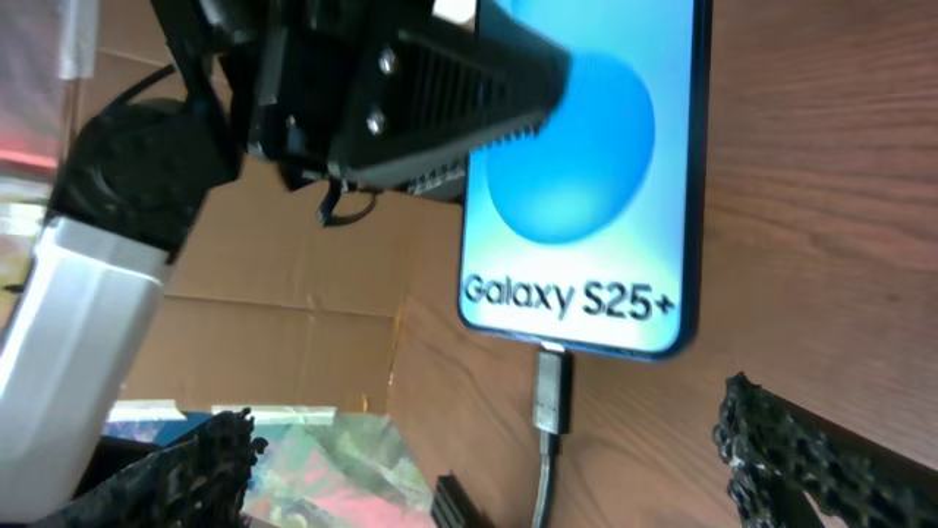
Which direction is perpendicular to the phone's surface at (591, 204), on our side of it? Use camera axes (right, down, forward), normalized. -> (-0.72, -0.07, -0.69)
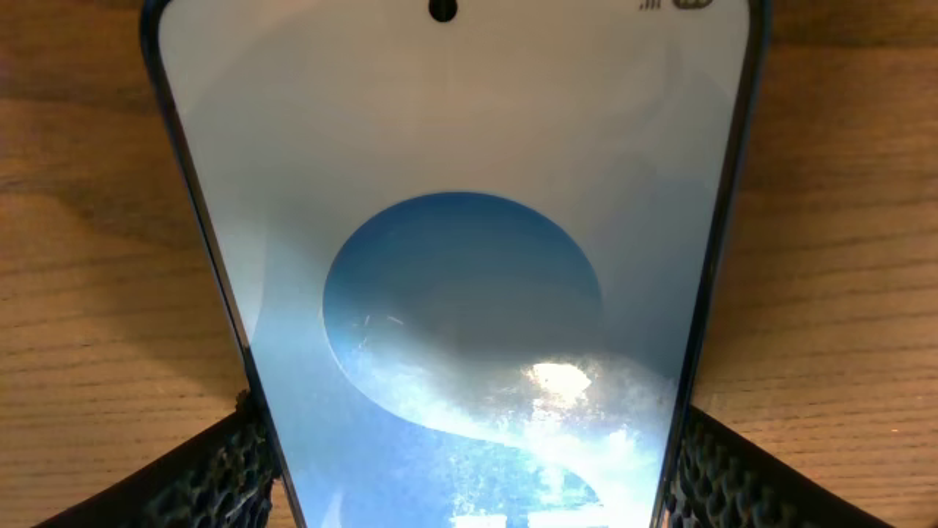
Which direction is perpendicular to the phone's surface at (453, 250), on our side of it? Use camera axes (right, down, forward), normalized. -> (-0.04, 0.44, -0.90)
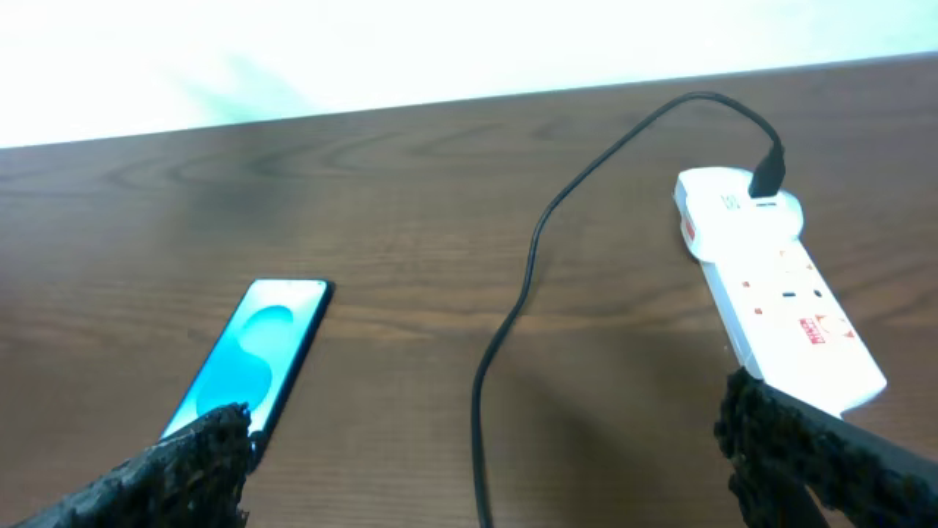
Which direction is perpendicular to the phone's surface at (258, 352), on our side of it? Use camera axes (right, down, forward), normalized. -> (-0.16, -0.68, -0.72)
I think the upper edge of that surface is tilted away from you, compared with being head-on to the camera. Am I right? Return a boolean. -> true
